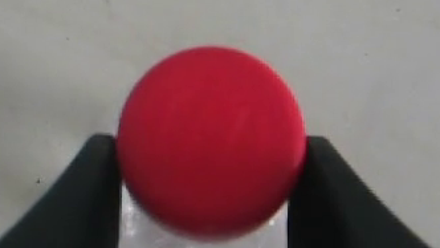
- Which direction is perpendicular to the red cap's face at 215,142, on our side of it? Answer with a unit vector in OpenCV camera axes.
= x=0.06, y=-0.27, z=-0.96
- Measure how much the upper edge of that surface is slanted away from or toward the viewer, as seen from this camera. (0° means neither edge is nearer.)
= 14 deg away
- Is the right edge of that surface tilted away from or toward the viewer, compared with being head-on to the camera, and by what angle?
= 3 deg away
